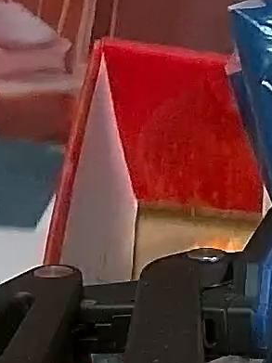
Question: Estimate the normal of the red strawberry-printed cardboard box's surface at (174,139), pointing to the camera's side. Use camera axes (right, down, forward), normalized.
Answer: [-0.11, 0.66, -0.74]

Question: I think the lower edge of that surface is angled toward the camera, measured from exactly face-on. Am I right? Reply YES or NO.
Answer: NO

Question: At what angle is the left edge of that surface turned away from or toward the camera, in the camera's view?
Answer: 5° away

